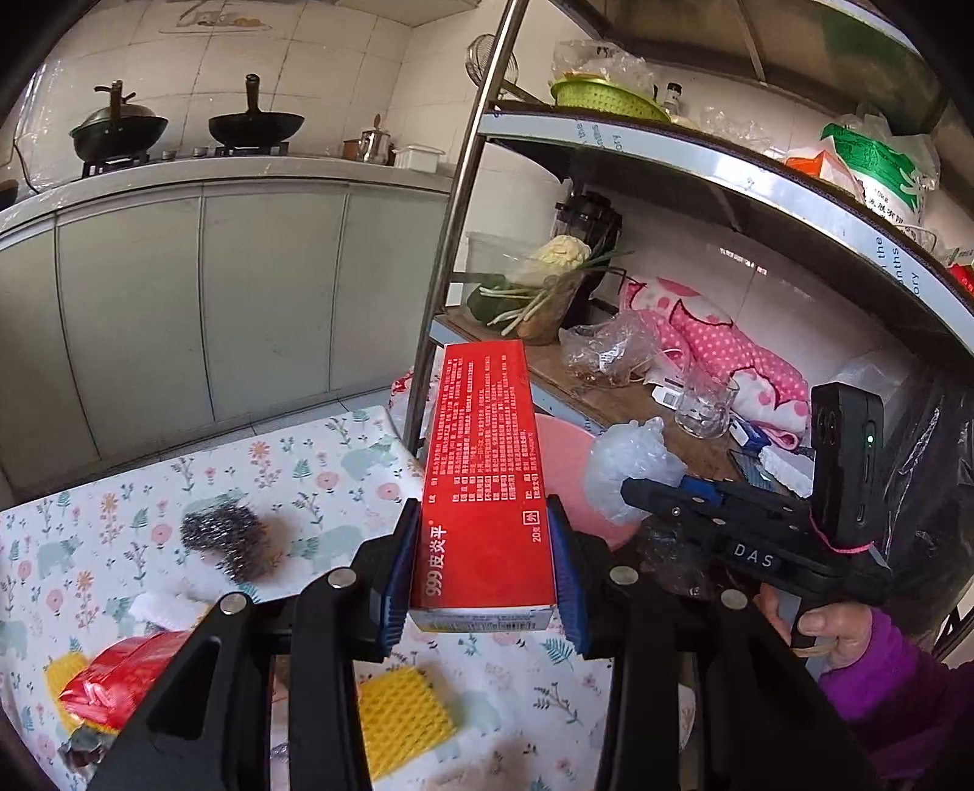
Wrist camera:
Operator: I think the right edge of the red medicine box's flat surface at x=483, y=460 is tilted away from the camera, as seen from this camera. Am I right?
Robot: Nope.
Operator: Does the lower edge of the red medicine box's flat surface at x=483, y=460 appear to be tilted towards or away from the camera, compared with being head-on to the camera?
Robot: Towards.
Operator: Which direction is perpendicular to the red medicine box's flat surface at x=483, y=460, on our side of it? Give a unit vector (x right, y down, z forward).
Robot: (-0.10, -0.78, -0.61)
